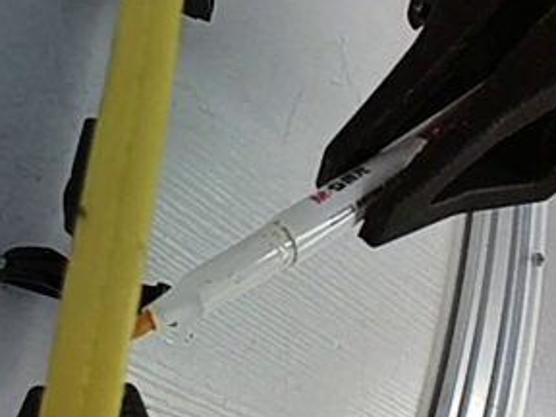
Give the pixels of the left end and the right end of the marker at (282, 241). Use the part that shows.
(133, 333) and (425, 140)
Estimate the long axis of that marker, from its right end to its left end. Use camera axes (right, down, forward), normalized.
x=-0.79, y=0.50, z=-0.37
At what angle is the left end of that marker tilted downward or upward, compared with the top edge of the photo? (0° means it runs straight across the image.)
33° downward
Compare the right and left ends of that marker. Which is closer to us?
the left end
